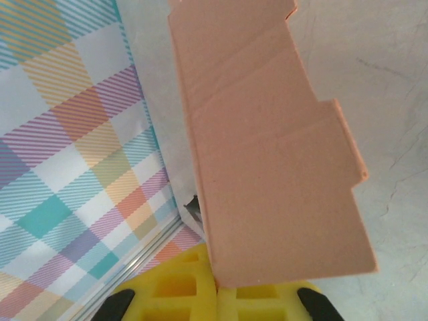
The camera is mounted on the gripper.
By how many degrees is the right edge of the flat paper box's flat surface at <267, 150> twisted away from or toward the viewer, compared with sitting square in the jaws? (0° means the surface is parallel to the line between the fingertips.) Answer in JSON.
{"direction": "toward", "degrees": 29}
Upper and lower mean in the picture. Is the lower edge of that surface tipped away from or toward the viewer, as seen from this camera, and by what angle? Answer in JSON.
{"direction": "toward", "degrees": 12}
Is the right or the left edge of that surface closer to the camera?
The right edge.
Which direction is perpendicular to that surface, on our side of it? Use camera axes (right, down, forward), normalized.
(-0.48, -0.16, -0.86)
